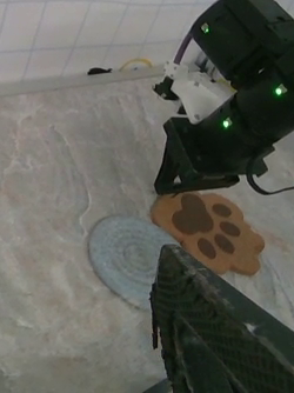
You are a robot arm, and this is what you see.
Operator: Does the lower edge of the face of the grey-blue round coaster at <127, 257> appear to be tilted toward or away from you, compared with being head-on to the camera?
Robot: toward
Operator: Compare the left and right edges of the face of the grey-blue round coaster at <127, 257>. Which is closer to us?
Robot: left
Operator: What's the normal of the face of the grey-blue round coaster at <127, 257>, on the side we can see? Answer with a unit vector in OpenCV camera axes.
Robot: x=0.38, y=-0.65, z=-0.65
